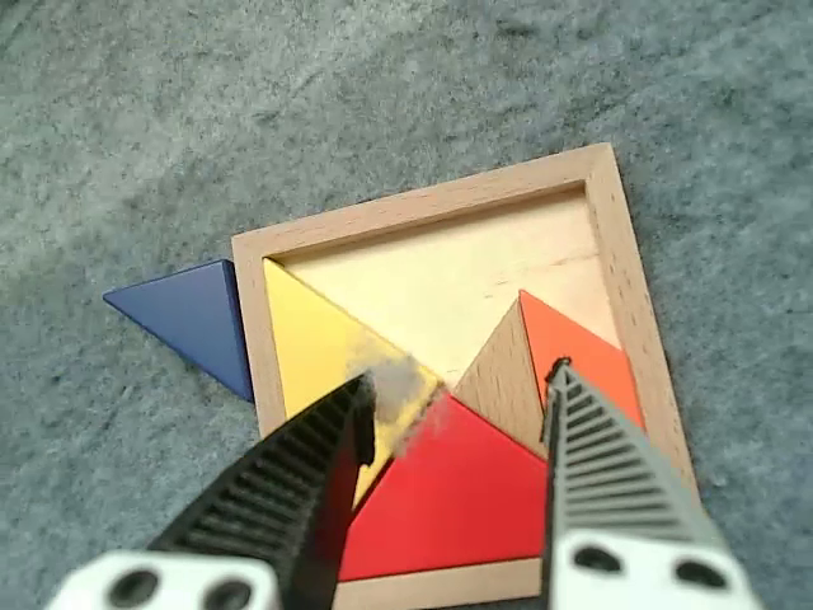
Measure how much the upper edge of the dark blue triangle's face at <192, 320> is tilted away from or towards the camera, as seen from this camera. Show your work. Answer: Normal (right, down, forward): [-0.20, -0.12, -0.97]
Result: away by 6°
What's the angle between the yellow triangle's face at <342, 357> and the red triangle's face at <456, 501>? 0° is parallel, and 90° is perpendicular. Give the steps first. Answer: Normal (right, down, forward): [-0.21, -0.10, -0.97]
Other normal: [-0.20, -0.10, -0.97]
Result: 1°
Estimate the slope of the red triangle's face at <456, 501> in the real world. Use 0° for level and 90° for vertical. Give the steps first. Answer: Normal (right, down, forward): [-0.20, -0.10, -0.97]
Up: [-0.22, -0.11, -0.97]
Result: 1°
